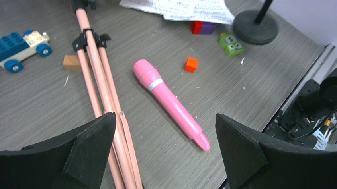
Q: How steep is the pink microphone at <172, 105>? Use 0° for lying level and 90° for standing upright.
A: 4 deg.
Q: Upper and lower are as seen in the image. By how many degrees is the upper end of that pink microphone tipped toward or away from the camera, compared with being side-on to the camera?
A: Away by 6 deg.
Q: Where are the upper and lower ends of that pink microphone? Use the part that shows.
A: <136, 62> and <209, 149>
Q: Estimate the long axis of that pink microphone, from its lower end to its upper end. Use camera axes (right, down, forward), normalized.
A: x=-0.64, y=-0.75, z=0.15
